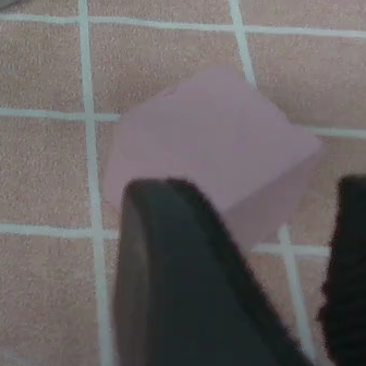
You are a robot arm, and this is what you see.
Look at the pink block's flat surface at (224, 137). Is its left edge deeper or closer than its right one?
Closer

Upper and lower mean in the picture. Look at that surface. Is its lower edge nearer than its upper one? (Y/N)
Y

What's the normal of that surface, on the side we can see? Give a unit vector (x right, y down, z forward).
(0.16, -0.60, -0.79)

